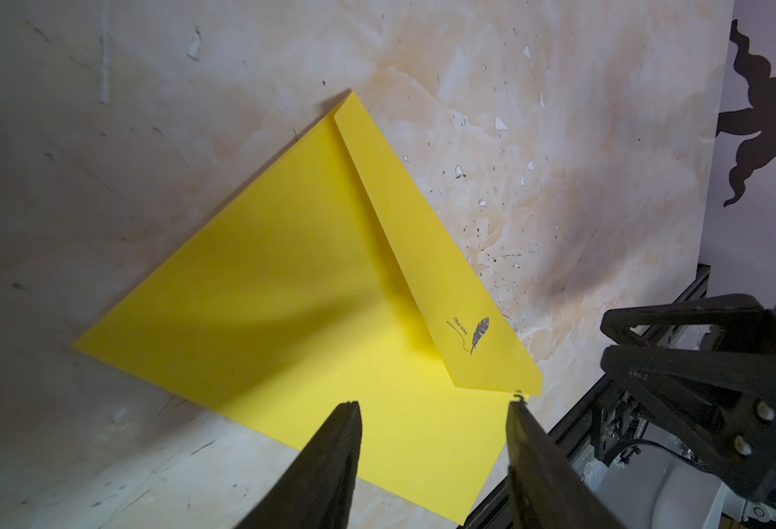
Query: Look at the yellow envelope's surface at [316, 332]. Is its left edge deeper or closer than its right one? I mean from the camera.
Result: Closer
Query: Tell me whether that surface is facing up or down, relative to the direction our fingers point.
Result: Up
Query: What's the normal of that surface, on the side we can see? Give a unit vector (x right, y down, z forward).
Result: (0.49, 0.20, -0.85)
